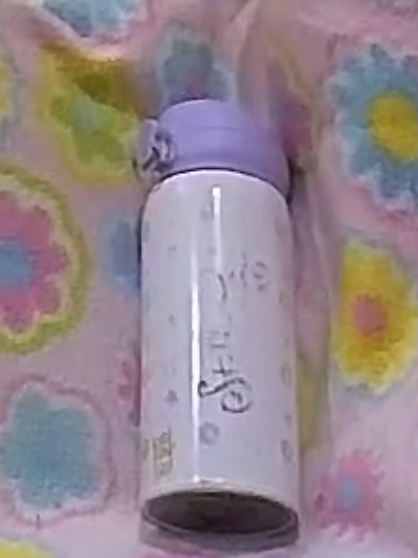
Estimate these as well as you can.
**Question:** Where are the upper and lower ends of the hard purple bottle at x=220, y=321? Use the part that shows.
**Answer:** x=213, y=98 and x=220, y=546

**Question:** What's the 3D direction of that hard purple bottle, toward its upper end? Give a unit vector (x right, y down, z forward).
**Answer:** [0.01, -0.87, 0.49]

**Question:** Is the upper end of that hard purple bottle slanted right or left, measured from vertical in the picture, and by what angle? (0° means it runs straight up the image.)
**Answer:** 1° left

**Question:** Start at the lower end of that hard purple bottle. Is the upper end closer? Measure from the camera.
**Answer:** No

